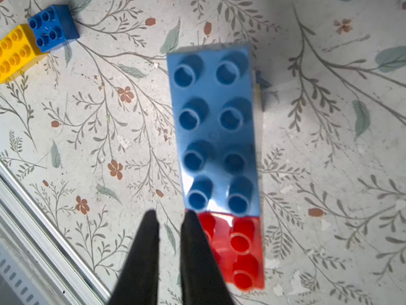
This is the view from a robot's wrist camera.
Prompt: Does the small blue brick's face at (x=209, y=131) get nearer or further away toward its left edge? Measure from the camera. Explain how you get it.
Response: Normal (right, down, forward): (-0.17, 0.43, -0.88)
Result: further away

